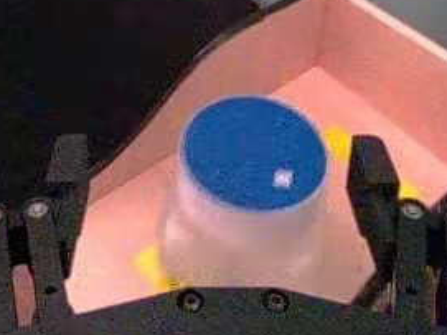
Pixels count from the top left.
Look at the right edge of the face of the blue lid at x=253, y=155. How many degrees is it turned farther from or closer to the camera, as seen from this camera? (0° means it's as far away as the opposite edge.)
Farther from the camera by 3 deg.
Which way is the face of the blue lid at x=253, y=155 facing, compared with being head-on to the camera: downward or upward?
Upward.
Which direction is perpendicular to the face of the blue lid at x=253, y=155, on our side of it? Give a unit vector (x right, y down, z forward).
[0.01, -0.64, -0.77]
